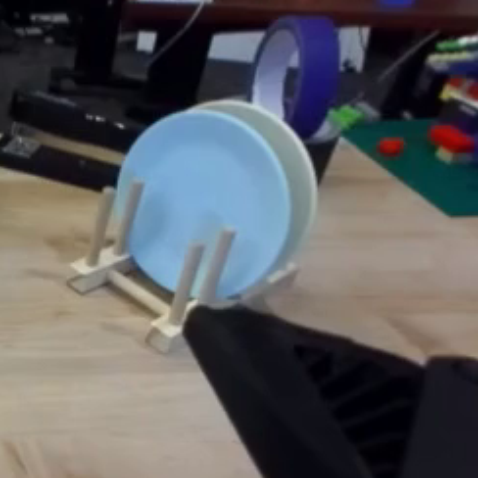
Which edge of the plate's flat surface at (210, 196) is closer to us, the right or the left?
right
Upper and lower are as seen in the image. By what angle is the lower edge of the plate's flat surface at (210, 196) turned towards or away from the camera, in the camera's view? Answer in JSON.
{"direction": "away", "degrees": 8}
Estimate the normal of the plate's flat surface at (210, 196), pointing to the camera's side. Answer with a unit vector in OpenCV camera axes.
[-0.48, 0.15, -0.86]
